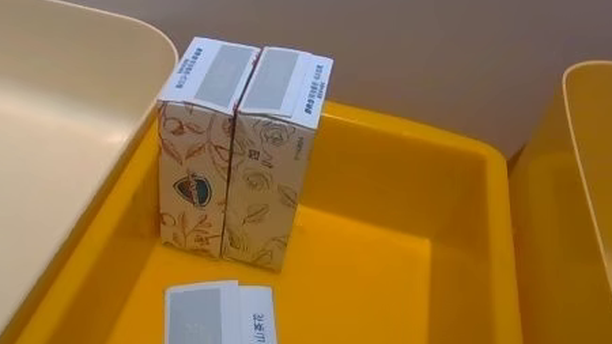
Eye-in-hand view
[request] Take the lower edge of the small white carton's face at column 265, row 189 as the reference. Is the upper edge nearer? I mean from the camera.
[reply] Yes.
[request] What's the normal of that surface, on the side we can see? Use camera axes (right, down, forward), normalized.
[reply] [-0.14, 0.61, -0.78]
